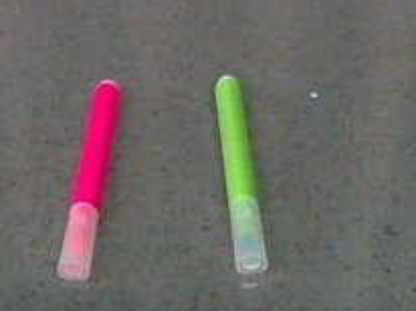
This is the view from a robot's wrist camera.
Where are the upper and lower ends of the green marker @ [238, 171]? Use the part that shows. [225, 75] and [253, 273]
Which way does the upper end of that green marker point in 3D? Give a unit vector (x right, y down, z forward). x=-0.07, y=-0.71, z=0.70
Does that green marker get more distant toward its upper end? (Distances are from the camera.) Yes.
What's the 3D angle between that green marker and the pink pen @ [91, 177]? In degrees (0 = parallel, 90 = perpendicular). 5 degrees.
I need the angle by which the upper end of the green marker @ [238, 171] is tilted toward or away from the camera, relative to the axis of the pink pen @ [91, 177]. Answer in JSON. {"direction": "none", "degrees": 0}
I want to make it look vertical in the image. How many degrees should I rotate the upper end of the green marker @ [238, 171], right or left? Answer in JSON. {"turn": "right", "degrees": 8}
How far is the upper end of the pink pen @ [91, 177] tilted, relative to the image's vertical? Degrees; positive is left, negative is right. -11
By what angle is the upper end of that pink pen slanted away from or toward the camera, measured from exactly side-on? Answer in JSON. {"direction": "away", "degrees": 43}
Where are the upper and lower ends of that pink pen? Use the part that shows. [109, 81] and [72, 280]
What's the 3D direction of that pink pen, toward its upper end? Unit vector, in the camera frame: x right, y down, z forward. x=0.02, y=-0.71, z=0.70
